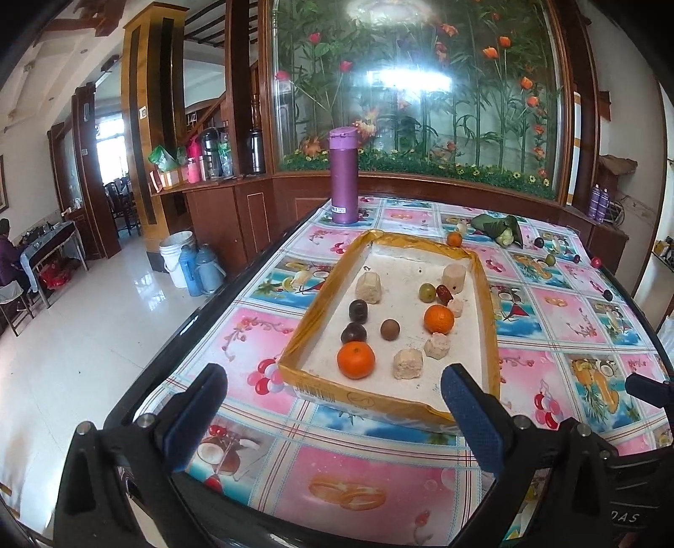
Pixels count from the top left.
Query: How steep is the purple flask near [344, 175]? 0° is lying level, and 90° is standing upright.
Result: 89 deg
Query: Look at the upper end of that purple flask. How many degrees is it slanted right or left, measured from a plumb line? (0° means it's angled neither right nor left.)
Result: 1 deg left
